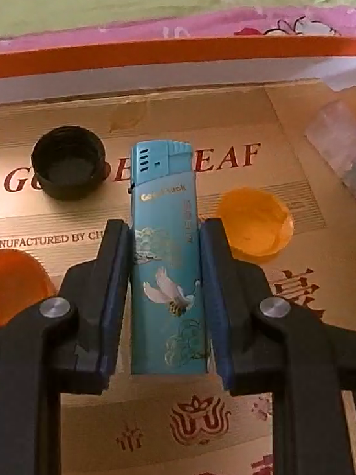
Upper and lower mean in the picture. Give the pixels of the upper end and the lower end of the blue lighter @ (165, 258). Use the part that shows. (163, 140) and (167, 375)
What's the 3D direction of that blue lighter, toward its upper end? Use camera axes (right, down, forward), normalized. (-0.03, -0.92, 0.39)
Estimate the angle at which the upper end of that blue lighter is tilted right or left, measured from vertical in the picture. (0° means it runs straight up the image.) 1 degree left
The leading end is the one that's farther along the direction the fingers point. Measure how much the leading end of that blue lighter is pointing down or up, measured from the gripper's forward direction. 36 degrees up
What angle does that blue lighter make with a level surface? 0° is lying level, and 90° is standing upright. 2 degrees
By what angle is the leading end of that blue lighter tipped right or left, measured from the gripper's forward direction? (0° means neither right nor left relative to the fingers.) 1 degree left
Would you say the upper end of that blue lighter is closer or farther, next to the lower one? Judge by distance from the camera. Farther
